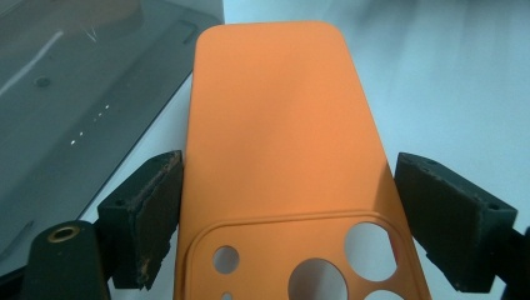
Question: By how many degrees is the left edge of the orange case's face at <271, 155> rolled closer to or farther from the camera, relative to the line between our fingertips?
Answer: Closer by 1°

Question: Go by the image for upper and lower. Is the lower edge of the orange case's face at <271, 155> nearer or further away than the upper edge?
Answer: Nearer

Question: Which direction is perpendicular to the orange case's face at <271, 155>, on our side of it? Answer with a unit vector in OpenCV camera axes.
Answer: x=0.02, y=-0.53, z=-0.85

